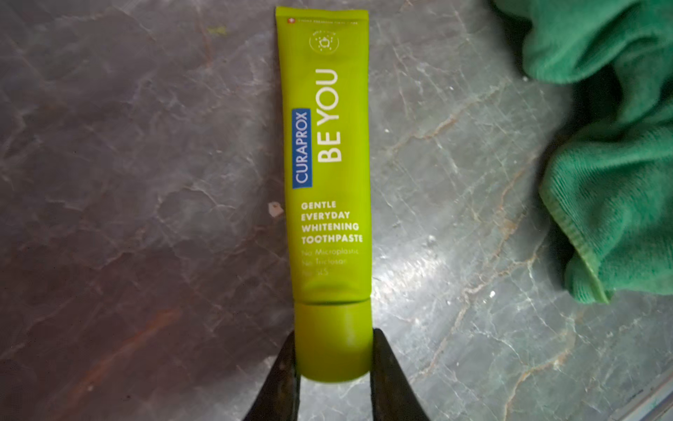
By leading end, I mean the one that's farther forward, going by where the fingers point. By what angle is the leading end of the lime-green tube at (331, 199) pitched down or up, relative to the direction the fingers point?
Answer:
50° up
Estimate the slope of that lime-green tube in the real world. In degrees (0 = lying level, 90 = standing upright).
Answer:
14°
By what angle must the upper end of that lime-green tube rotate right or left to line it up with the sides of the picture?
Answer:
Turn it 2° right
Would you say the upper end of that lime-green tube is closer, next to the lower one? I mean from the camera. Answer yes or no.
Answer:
No
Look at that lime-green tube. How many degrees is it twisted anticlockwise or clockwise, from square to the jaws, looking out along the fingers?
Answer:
3° anticlockwise
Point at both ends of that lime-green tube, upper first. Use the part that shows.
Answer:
(322, 6) and (338, 381)
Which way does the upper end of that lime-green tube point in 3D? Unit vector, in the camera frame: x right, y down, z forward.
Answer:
x=-0.05, y=-0.97, z=0.22
